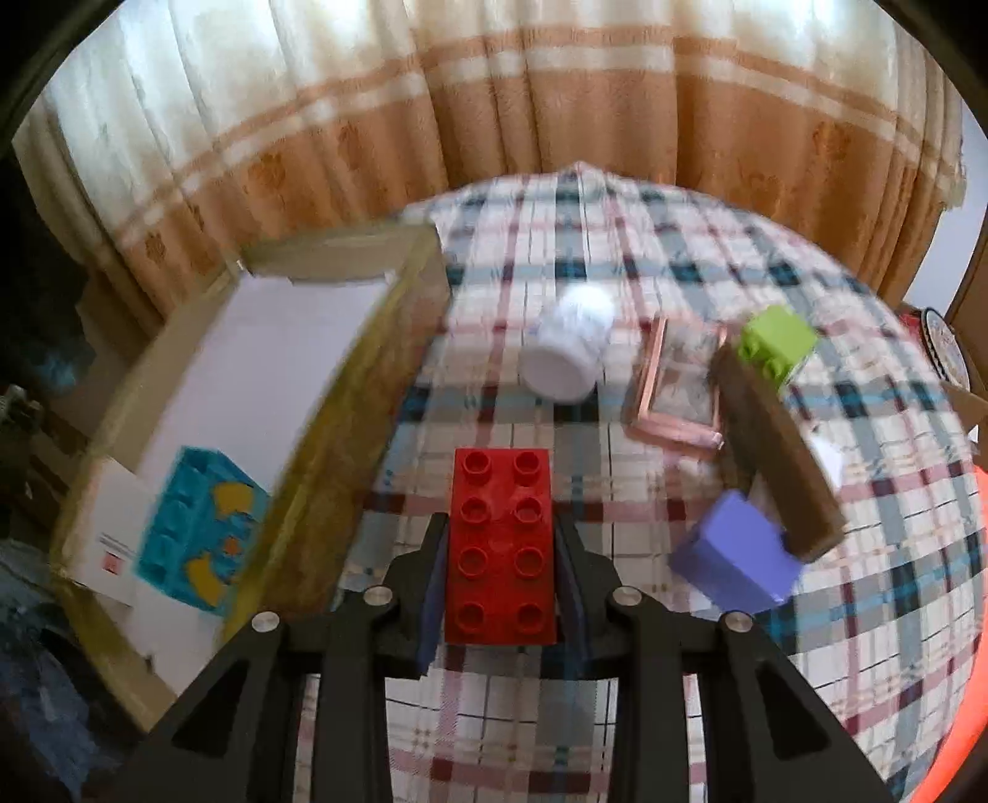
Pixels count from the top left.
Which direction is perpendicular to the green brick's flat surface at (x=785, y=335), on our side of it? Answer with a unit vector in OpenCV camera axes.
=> (-0.16, -0.57, -0.80)
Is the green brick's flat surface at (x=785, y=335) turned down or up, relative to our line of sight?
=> Up
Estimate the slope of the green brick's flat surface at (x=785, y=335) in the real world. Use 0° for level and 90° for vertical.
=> 2 degrees
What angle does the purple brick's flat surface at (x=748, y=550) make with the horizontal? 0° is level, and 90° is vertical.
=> 6 degrees
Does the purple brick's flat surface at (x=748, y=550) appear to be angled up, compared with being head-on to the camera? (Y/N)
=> Y
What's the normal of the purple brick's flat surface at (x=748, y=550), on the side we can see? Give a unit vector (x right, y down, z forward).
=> (-0.23, -0.53, -0.81)
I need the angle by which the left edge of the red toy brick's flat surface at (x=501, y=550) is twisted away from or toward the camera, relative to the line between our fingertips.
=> Away from the camera by 3 degrees
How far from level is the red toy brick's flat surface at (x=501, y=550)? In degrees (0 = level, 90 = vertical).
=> 8 degrees
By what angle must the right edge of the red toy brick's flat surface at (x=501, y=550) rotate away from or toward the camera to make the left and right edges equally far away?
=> Turn it away from the camera by 2 degrees
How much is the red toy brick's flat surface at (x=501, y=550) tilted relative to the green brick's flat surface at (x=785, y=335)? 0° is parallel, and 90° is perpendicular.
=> 7 degrees
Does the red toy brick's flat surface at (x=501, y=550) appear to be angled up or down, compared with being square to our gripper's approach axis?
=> Up
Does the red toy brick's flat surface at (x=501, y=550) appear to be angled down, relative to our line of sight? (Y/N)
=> N
